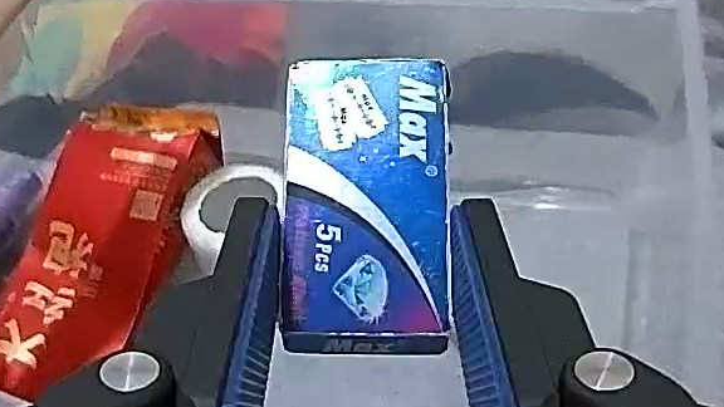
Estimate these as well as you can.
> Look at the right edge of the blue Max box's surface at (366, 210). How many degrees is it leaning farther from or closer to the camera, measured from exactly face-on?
0°
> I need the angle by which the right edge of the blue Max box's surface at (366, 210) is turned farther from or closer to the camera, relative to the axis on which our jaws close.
closer to the camera by 1°
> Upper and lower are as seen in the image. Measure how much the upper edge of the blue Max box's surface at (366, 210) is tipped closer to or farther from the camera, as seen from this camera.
farther from the camera by 18°
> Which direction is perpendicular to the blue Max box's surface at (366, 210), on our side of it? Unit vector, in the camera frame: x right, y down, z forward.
(0.00, -0.31, -0.95)
